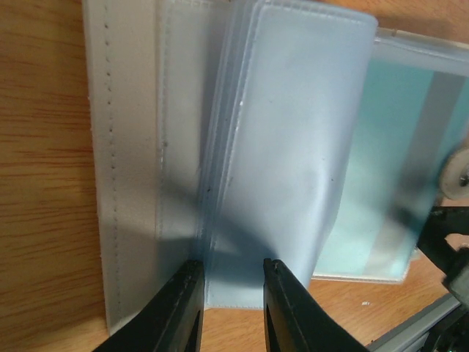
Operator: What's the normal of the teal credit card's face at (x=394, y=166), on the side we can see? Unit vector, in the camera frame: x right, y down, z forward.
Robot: [0.05, 0.45, -0.89]
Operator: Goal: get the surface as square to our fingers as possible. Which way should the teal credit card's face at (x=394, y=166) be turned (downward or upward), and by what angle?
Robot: 0 degrees
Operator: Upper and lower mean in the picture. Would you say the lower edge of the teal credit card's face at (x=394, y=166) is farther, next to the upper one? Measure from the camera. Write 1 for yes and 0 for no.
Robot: 1
